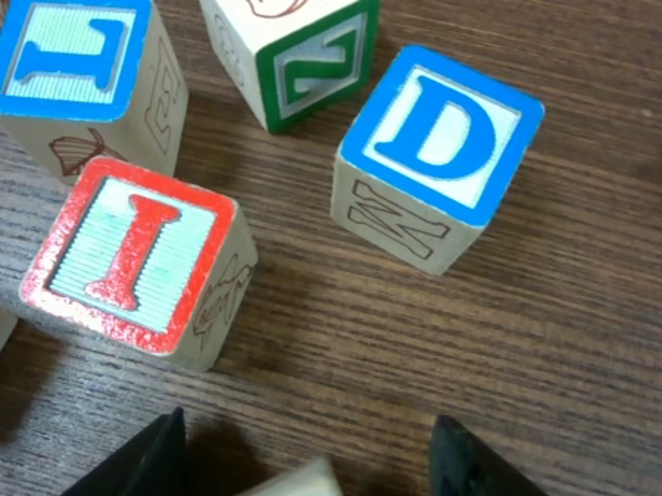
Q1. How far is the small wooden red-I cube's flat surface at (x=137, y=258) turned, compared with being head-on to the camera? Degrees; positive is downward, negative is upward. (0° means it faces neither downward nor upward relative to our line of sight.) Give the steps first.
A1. Normal (right, down, forward): (0.03, -0.36, -0.93)
Result: -21

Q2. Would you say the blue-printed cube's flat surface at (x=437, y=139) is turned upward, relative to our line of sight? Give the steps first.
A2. Normal (right, down, forward): (0.01, -0.31, -0.95)
Result: yes

